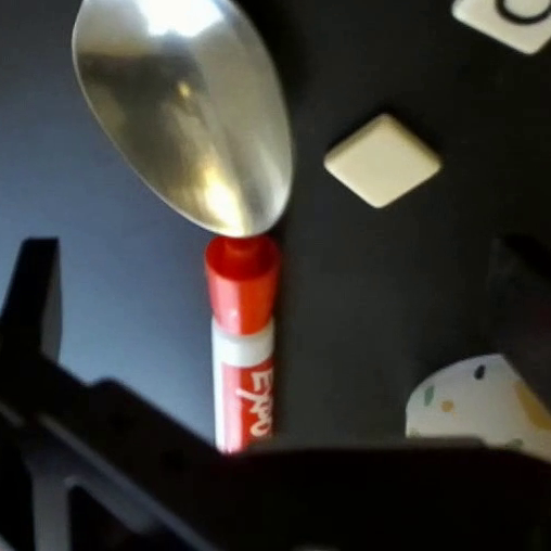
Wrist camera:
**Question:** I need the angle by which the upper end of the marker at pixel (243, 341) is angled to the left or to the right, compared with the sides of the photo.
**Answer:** Left by 1°.

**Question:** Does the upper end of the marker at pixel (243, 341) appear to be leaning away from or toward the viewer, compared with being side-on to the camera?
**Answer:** Toward.

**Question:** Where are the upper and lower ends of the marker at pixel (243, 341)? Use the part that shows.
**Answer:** (241, 235) and (245, 452)

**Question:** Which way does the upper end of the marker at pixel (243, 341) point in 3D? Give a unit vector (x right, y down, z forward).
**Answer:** x=0.02, y=-0.69, z=-0.72

